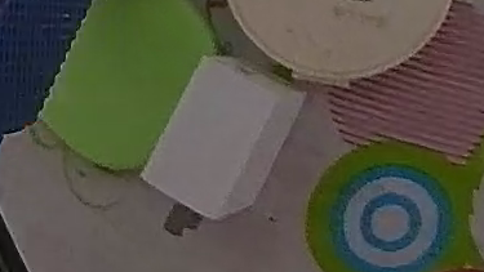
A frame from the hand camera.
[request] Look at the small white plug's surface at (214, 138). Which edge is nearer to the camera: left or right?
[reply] right
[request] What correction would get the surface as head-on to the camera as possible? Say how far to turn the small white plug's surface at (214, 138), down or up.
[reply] turn it 2 degrees up
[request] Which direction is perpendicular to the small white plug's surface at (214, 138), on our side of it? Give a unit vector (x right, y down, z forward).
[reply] [-0.32, 0.03, -0.95]
